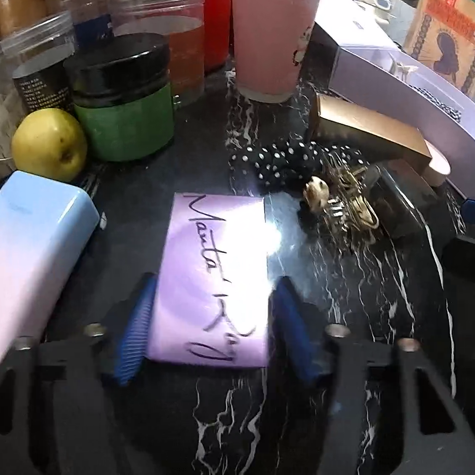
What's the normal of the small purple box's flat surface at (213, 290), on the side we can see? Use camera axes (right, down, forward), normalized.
(0.08, -0.49, -0.87)
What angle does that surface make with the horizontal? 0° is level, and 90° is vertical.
1 degree
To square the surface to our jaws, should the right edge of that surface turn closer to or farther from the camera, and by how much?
Turn it 1 degree farther from the camera
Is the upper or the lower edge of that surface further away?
Upper
